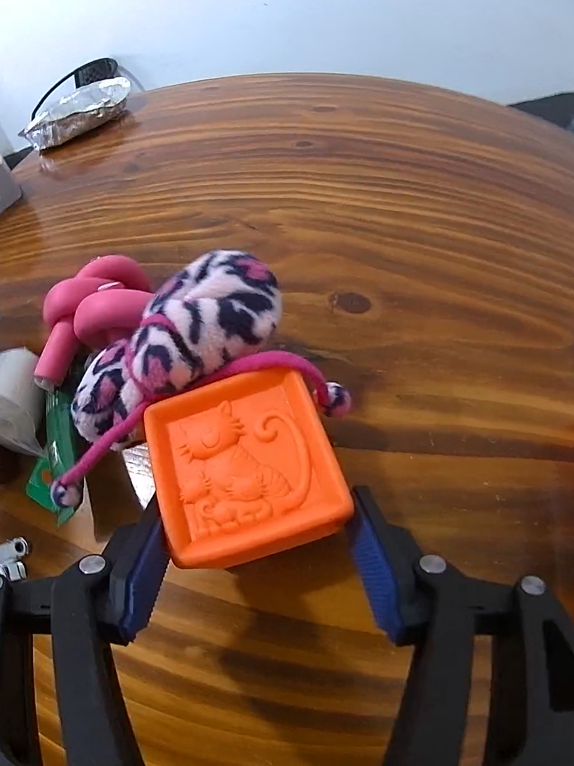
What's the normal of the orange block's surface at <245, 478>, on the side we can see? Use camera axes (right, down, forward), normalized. [-0.04, -0.46, -0.89]
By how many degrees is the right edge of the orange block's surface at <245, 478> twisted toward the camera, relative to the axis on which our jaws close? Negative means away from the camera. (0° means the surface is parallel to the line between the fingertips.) 6
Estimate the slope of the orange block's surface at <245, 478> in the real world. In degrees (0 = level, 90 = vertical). 1 degree
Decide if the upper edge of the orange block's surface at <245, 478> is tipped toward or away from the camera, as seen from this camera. away
